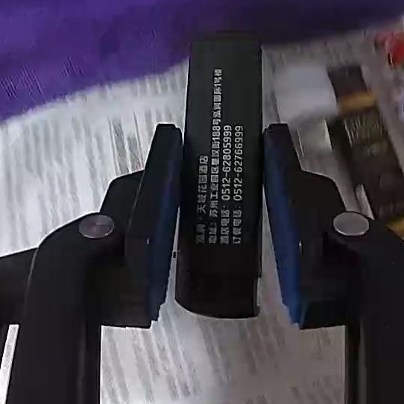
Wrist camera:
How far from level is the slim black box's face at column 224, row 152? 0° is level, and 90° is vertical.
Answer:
9°
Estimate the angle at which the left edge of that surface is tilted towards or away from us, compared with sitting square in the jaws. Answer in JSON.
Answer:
{"direction": "away", "degrees": 1}
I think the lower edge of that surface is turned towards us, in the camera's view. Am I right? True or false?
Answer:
true
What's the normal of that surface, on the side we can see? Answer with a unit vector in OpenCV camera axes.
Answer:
x=-0.04, y=-0.17, z=-0.99
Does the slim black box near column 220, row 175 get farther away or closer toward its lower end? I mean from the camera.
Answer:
closer
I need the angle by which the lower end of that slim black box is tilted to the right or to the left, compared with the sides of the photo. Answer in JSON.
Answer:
{"direction": "left", "degrees": 4}
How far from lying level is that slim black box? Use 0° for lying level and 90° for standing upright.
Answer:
1°
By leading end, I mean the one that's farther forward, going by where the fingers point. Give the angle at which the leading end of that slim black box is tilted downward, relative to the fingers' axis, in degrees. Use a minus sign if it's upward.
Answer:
-43
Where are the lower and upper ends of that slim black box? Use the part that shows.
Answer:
column 209, row 316 and column 231, row 33
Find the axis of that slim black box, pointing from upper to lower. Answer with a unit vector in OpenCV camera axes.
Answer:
x=-0.09, y=0.98, z=-0.16
